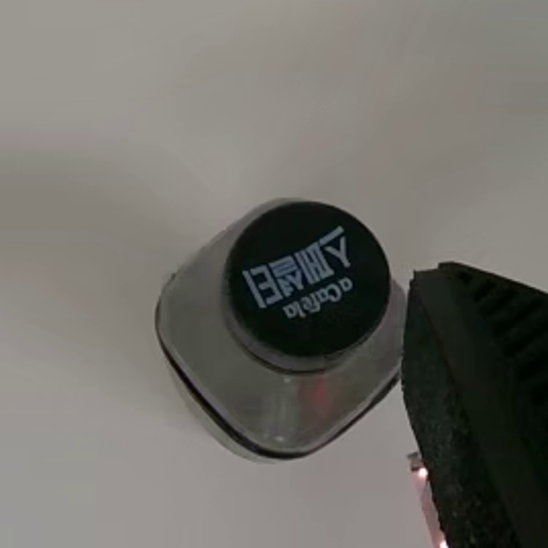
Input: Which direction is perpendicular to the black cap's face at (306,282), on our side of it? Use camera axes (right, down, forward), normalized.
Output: x=0.08, y=-0.27, z=-0.96
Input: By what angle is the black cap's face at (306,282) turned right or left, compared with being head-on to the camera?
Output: Right by 7°
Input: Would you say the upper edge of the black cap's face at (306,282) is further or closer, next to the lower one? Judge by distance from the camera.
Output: Further
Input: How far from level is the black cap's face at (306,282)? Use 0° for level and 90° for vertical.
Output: 1°
